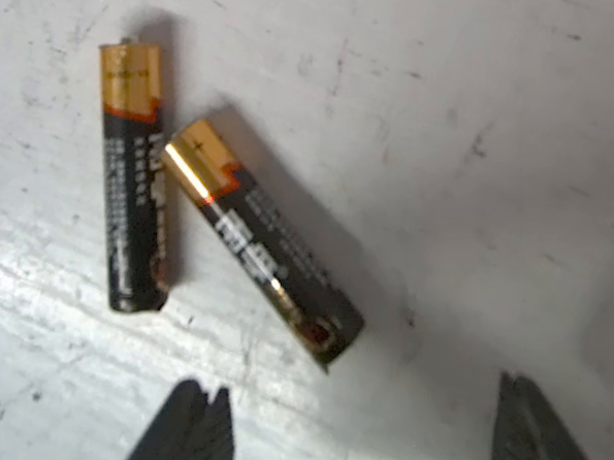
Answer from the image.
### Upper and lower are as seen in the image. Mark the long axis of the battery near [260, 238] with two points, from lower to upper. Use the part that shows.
[345, 349] and [178, 133]

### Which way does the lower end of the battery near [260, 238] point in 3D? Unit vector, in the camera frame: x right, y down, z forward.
(0.65, 0.75, 0.07)

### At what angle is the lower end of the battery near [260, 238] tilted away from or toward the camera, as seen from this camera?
Away from the camera by 2 degrees.

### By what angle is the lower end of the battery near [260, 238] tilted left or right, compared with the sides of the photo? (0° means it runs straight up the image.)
Right by 38 degrees.

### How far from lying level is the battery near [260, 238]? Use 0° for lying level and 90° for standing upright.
2 degrees.

